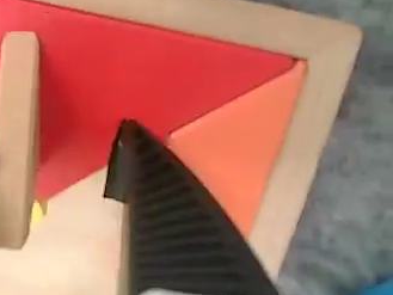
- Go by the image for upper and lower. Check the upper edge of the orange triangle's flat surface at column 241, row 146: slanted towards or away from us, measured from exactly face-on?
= towards us
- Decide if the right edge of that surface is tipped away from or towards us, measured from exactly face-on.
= away from us
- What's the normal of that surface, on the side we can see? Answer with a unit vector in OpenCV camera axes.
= (0.19, 0.38, -0.91)
